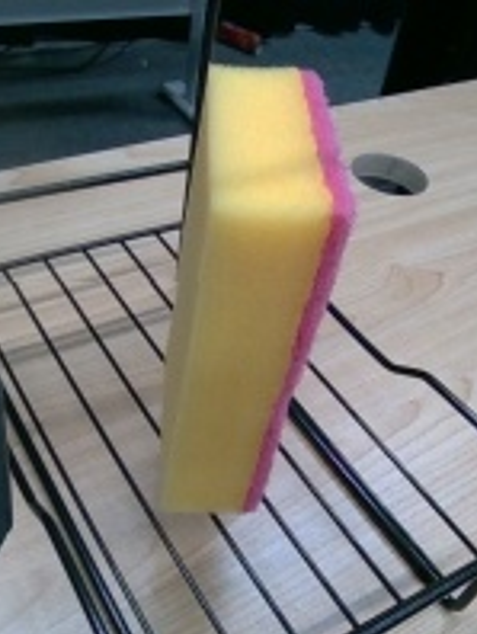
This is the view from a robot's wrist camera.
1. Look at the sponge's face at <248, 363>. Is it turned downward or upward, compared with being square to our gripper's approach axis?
down
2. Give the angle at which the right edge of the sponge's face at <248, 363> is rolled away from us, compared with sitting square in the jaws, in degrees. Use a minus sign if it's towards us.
-6
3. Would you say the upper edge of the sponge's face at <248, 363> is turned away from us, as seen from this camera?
no
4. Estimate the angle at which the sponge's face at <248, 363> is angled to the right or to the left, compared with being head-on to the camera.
4° left
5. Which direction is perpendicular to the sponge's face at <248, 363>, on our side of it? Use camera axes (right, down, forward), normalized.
x=-0.06, y=0.63, z=-0.77
